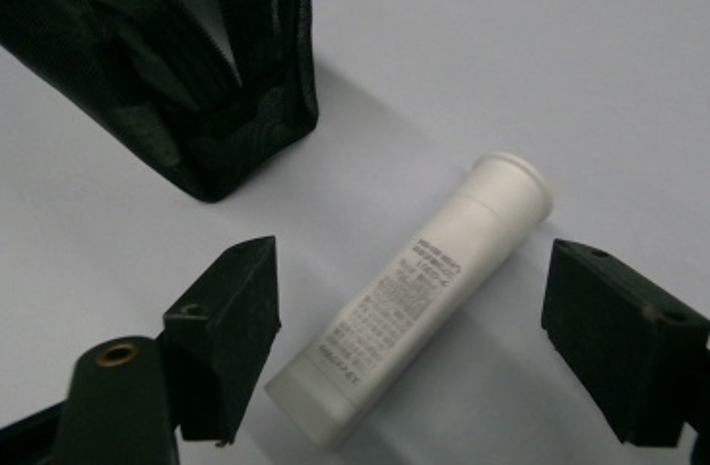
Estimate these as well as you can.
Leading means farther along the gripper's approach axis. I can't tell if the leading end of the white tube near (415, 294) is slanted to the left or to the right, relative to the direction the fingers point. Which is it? right
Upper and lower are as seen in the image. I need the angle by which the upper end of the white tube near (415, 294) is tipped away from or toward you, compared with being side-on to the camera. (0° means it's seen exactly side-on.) 21 deg away
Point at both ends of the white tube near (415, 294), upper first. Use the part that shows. (532, 167) and (295, 424)
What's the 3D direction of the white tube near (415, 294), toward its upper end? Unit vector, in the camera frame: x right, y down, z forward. x=0.69, y=-0.65, z=0.31
